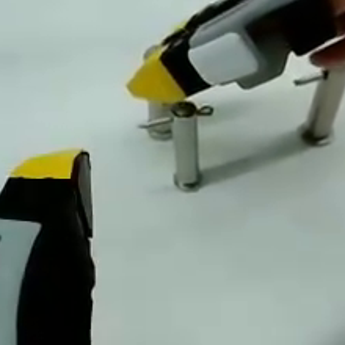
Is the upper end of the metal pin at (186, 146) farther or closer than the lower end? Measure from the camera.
closer
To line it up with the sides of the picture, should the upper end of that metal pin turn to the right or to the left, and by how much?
turn it to the right by 3°
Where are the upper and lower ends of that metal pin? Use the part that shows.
(184, 102) and (189, 190)
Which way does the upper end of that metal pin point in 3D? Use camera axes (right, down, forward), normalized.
(-0.06, -0.60, -0.80)
